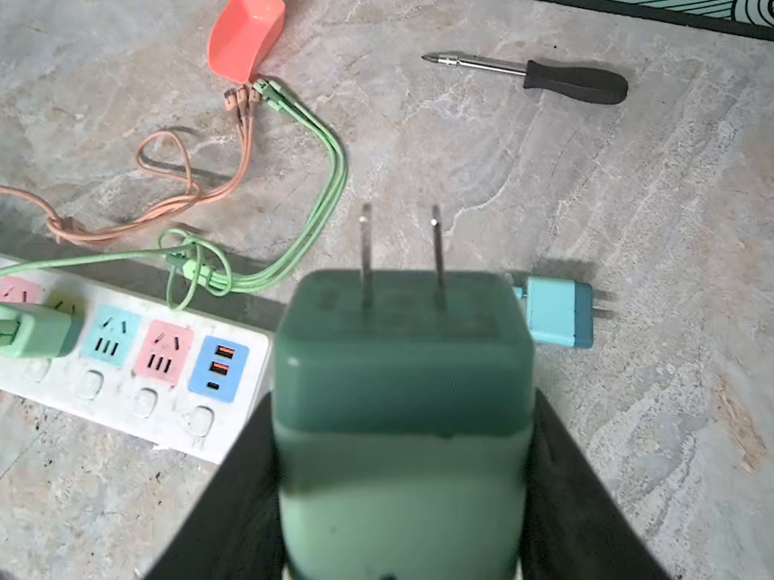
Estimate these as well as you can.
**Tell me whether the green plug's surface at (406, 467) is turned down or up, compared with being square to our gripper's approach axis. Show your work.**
Normal (right, down, forward): [-0.03, 0.45, -0.89]
Fingers: [0.01, -0.69, 0.73]
Result: up

